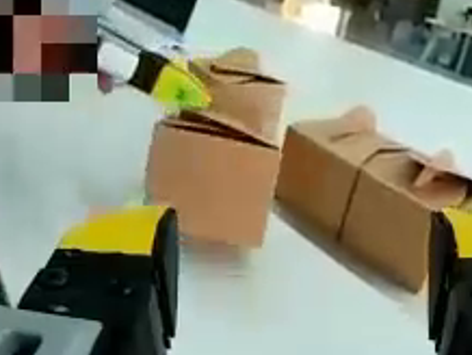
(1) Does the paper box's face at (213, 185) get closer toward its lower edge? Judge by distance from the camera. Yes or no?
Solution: No
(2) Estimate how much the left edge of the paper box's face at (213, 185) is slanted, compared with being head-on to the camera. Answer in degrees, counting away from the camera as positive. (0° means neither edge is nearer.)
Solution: 5
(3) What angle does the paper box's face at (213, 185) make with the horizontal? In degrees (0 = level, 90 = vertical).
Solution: 80°
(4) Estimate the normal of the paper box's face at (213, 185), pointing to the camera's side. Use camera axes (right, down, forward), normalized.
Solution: (-0.03, 0.34, -0.94)
